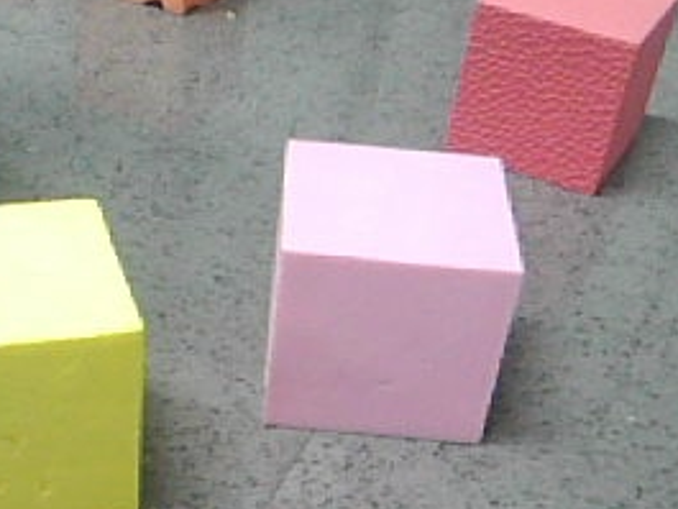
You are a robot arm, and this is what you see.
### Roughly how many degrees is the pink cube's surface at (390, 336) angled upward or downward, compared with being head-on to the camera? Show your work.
Normal (right, down, forward): x=0.01, y=0.56, z=-0.83
Result: 38° downward.

